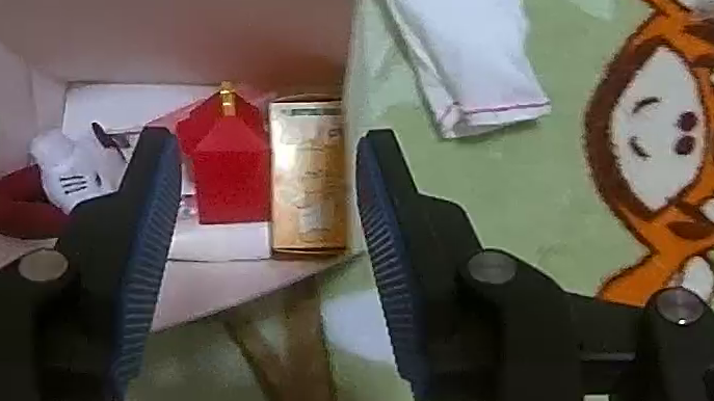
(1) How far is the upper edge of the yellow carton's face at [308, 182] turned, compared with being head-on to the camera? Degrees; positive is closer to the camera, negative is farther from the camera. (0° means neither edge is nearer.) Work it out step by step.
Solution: Normal (right, down, forward): [0.12, -0.06, -0.99]
Result: -5
